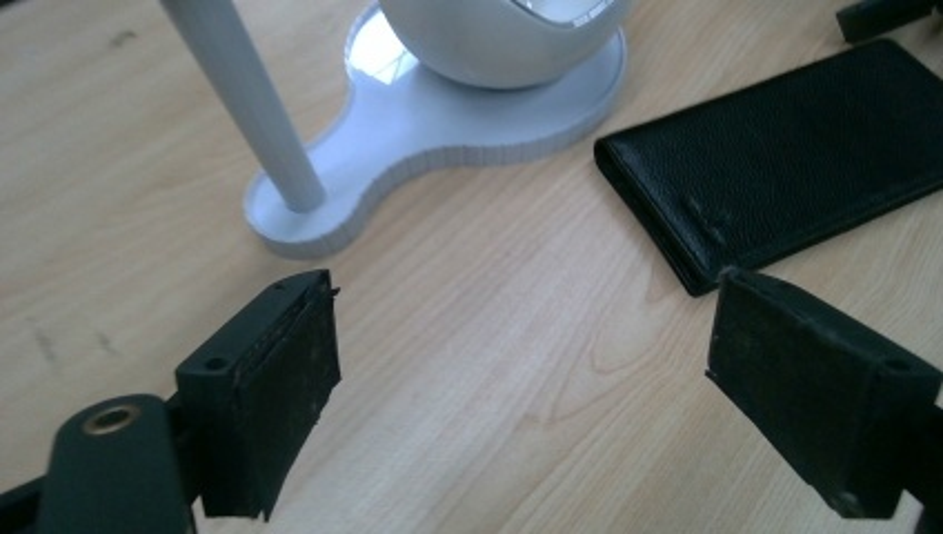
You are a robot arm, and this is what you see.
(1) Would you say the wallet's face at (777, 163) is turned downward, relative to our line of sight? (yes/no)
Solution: no
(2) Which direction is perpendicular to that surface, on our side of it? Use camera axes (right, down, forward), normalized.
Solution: (-0.01, -0.46, -0.89)
